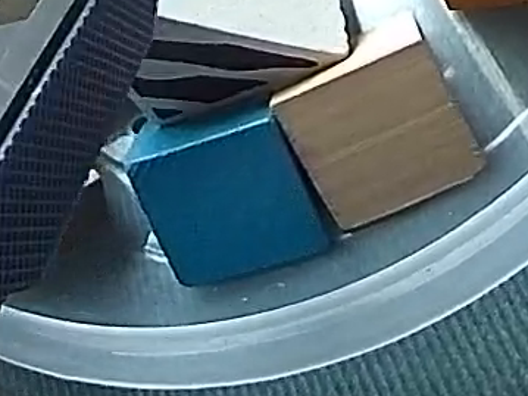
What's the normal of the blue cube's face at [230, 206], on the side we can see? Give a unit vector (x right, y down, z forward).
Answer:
[-0.05, 0.38, -0.92]
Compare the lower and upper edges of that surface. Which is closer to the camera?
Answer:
Upper
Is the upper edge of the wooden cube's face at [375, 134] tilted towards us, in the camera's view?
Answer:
Yes
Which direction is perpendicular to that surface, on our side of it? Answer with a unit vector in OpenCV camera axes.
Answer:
[-0.06, 0.39, -0.92]
